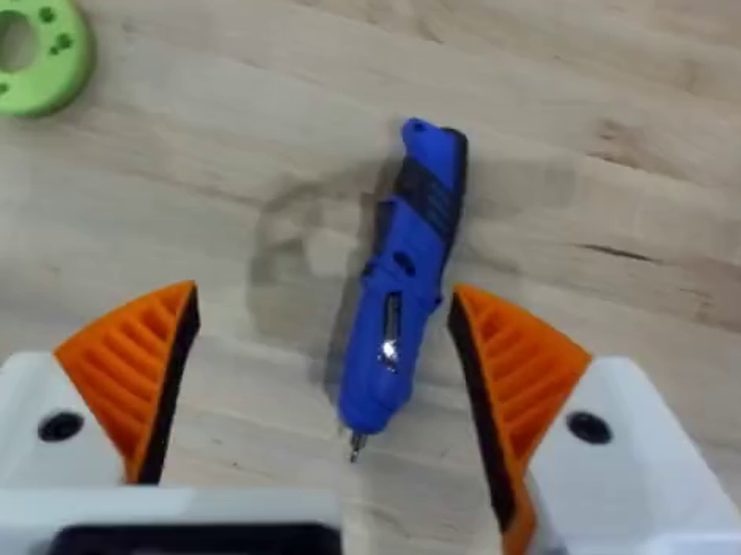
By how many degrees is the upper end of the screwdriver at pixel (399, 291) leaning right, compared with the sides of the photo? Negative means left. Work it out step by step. Ends: upper (445, 124); lower (352, 458)
Result: 15
